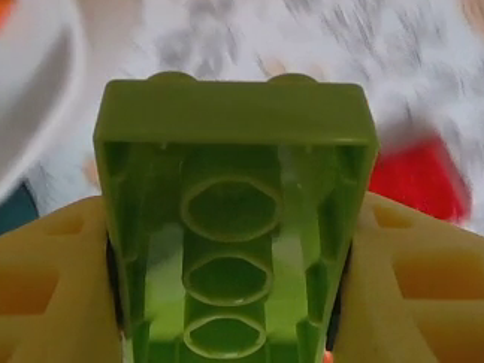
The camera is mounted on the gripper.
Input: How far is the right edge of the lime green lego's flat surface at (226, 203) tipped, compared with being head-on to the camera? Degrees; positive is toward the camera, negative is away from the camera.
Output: 0
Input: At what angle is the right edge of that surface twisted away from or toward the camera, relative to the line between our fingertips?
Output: toward the camera by 1 degree
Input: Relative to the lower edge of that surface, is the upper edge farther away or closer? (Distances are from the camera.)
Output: closer
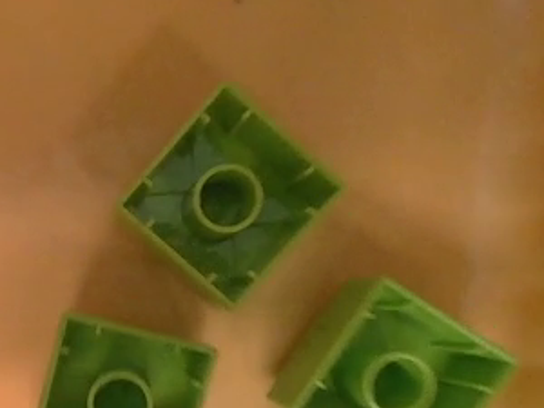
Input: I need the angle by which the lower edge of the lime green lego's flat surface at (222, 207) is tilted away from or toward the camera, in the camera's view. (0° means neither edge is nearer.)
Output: toward the camera by 7 degrees
